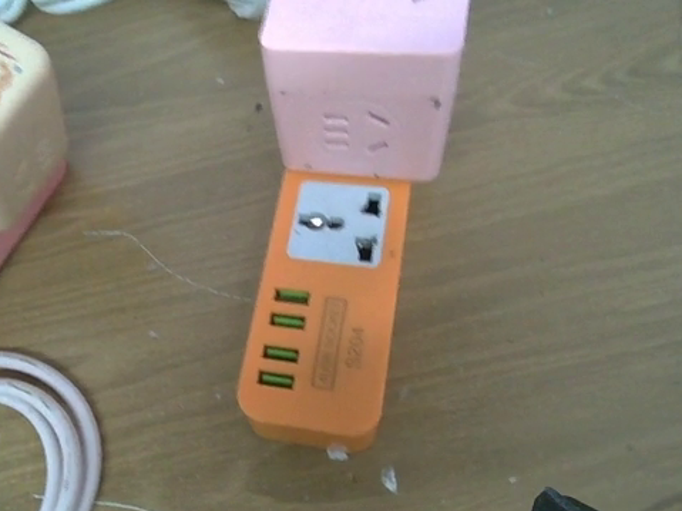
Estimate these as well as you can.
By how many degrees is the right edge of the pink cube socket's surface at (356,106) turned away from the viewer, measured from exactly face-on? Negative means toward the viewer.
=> -9
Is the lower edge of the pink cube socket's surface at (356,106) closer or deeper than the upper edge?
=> deeper
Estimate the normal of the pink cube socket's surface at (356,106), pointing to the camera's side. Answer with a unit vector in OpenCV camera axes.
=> x=-0.13, y=0.85, z=-0.51
